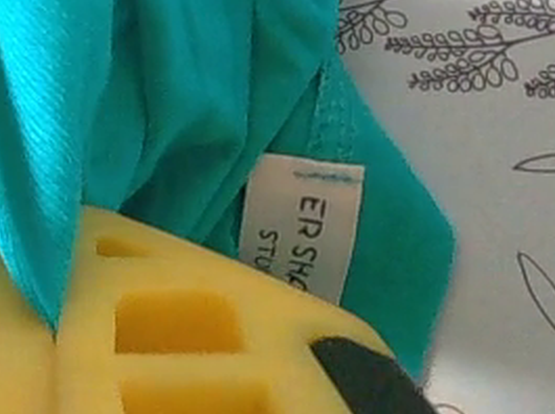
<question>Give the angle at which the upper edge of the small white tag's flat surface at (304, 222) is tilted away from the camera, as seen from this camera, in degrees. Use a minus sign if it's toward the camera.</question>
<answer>-12</answer>
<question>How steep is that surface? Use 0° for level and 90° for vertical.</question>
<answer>22°</answer>
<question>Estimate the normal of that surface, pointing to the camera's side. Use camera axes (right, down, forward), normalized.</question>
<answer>x=-0.02, y=0.19, z=-0.98</answer>
